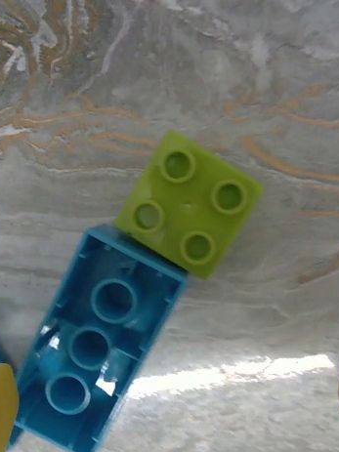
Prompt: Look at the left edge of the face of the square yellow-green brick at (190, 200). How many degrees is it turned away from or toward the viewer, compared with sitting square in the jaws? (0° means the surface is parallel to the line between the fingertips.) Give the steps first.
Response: Normal (right, down, forward): [-0.09, 0.09, -0.99]
Line between the fingertips: [1.00, -0.02, -0.02]
Result: 4 degrees away.

